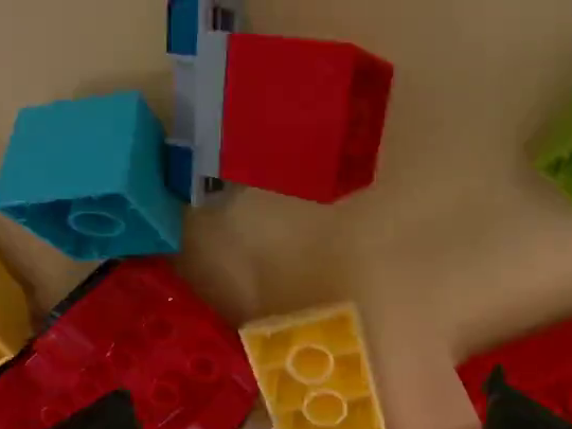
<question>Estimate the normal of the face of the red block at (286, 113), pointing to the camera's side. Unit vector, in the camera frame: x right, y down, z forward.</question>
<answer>(-0.41, 0.21, -0.89)</answer>
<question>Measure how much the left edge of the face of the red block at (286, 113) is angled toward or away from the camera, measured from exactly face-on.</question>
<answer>24° away</answer>
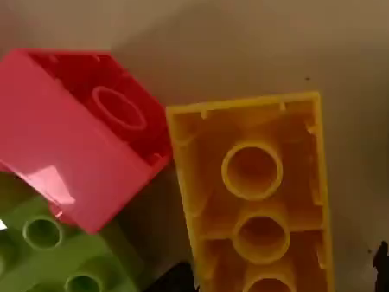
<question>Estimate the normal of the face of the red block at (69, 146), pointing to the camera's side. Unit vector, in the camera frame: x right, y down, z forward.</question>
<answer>(-0.20, 0.12, -0.97)</answer>
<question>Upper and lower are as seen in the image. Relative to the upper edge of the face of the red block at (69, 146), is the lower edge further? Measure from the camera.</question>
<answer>yes</answer>
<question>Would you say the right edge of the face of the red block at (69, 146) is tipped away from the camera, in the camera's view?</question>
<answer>no</answer>
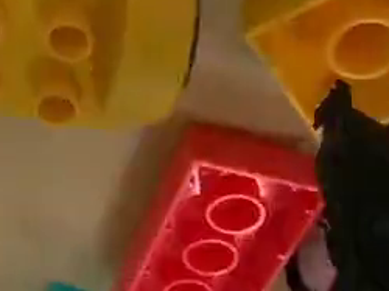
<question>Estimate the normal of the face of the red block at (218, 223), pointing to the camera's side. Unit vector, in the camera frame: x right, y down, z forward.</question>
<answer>(0.07, 0.69, -0.72)</answer>
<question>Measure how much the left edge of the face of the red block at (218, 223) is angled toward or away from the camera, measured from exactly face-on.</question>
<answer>7° toward</answer>
